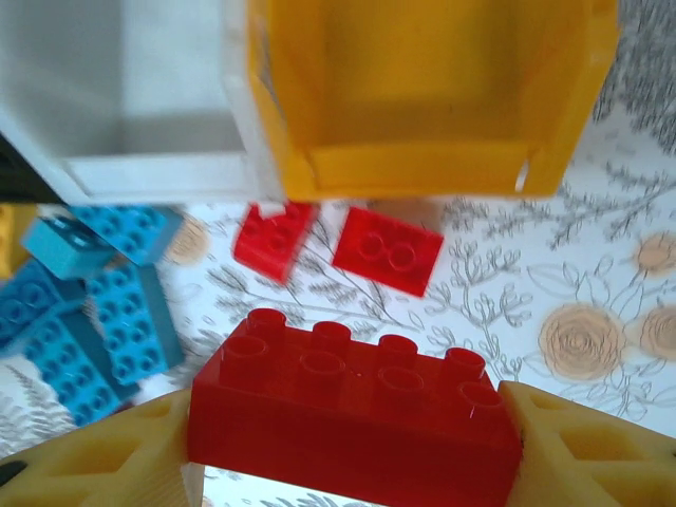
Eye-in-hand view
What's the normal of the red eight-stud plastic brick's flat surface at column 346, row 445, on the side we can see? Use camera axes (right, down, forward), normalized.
[-0.11, 0.22, -0.97]

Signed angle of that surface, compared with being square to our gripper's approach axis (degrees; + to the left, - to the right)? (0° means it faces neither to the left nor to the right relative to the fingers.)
7

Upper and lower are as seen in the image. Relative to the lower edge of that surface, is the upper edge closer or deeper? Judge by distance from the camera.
closer

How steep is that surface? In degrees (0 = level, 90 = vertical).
11 degrees

